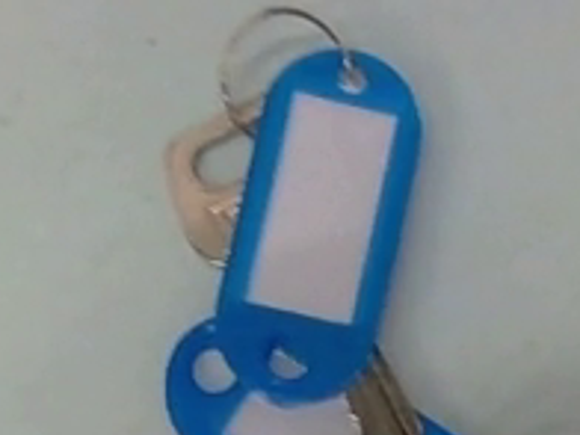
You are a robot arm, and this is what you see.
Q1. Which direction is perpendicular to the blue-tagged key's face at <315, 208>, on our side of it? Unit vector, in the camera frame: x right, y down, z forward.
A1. [-0.02, -0.37, -0.93]

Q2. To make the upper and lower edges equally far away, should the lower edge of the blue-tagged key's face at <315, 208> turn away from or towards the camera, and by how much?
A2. turn it 22° away from the camera

